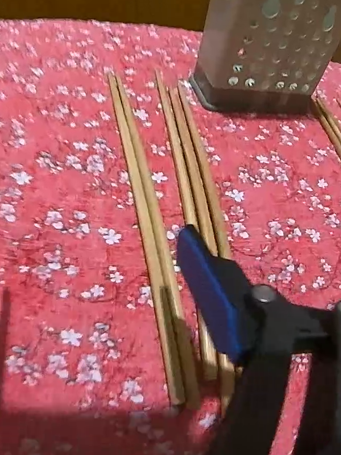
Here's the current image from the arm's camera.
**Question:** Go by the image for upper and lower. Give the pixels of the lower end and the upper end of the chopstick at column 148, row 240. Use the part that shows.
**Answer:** column 177, row 405 and column 110, row 74

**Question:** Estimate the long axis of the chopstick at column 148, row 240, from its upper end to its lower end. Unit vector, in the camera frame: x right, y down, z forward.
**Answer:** [0.23, 0.85, -0.47]

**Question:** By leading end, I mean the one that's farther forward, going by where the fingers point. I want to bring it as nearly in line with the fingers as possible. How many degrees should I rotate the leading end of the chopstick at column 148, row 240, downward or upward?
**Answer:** turn it 30 deg downward

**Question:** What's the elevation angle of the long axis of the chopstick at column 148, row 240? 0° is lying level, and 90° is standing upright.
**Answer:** 0 deg

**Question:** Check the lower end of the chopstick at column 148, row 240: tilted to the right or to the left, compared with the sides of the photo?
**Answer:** to the right

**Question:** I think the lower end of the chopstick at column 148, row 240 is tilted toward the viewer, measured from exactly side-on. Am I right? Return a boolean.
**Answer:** true

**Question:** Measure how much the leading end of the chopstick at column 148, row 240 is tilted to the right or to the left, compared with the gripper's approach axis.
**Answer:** 4 deg to the left

